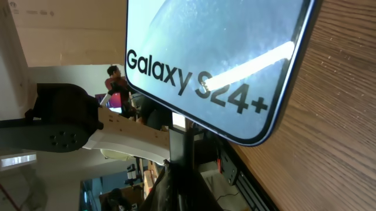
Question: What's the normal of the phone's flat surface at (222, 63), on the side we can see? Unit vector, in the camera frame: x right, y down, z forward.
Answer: x=-0.62, y=0.12, z=-0.77

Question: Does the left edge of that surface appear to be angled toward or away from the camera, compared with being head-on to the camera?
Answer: Away

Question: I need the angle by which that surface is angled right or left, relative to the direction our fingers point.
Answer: 40° left

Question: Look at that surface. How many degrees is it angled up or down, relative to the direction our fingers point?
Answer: 15° up

